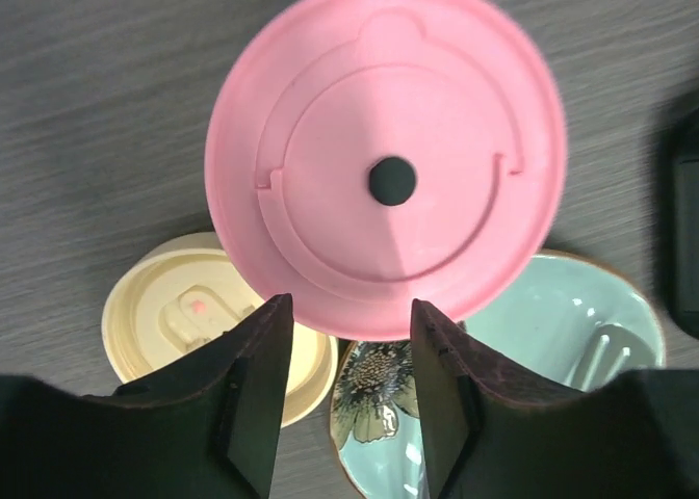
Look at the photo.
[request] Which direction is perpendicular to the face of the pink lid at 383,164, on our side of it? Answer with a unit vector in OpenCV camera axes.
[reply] x=0.07, y=0.36, z=-0.93
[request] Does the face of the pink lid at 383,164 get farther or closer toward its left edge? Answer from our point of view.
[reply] Closer
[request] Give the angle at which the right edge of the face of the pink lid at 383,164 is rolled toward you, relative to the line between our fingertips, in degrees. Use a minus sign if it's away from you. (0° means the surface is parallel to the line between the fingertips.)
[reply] -5
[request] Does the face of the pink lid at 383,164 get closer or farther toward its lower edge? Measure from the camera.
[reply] Farther
